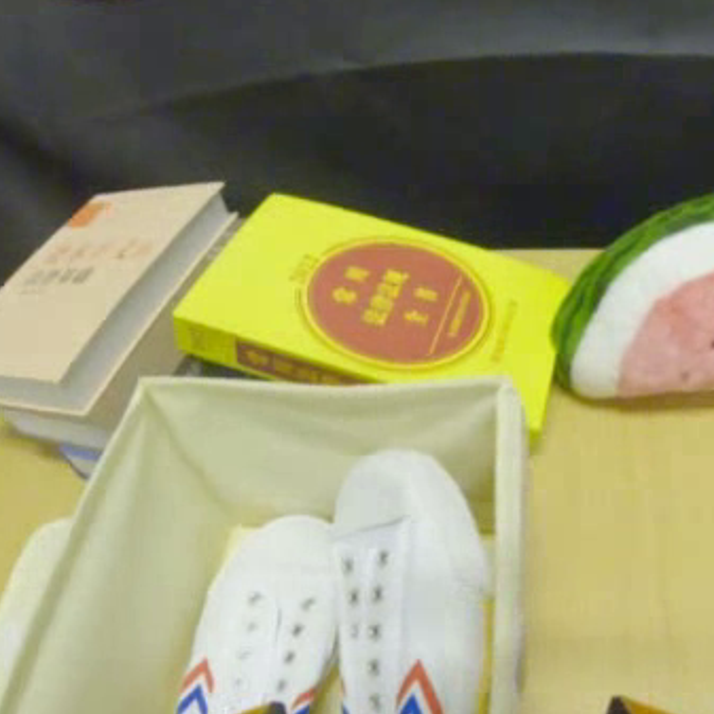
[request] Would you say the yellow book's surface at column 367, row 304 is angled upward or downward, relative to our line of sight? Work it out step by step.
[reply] Normal (right, down, forward): [0.09, -0.63, -0.77]
Result: Upward
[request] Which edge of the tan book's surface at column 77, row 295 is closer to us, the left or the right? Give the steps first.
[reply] Normal (right, down, forward): [-0.21, -0.70, -0.68]
Result: The right edge
